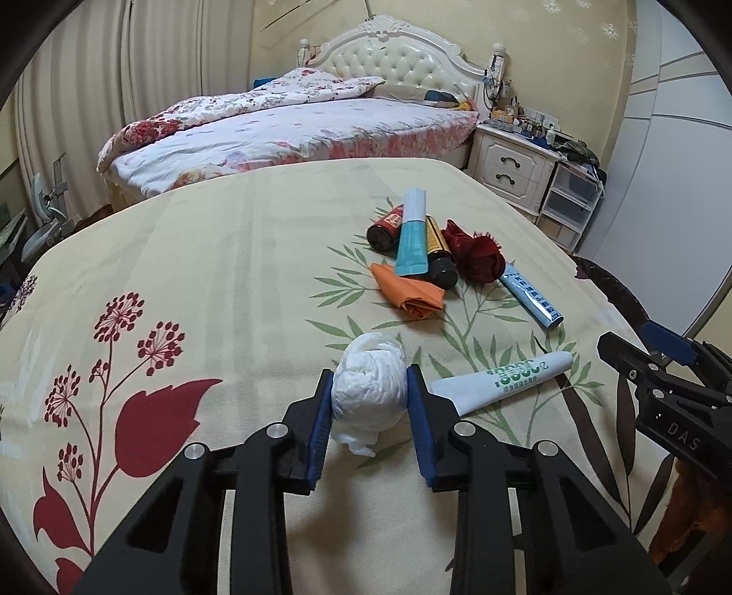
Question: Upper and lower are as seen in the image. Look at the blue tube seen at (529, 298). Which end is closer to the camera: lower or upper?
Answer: the lower end

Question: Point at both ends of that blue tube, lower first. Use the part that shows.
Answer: (557, 327) and (501, 270)

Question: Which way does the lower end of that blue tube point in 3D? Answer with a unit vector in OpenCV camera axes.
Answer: [0.29, 0.61, -0.73]

